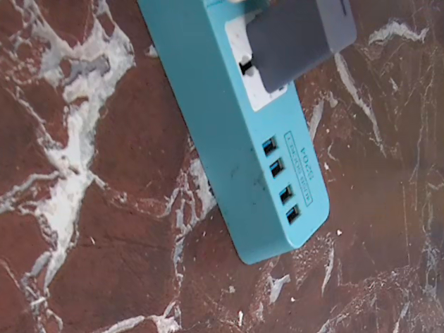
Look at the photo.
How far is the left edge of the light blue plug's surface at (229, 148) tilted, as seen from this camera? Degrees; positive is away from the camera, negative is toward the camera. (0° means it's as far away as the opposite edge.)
30
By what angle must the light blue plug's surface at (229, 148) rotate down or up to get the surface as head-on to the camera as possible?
turn it up by 18°
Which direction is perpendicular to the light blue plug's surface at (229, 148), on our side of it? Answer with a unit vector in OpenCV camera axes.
[-0.50, 0.30, -0.82]
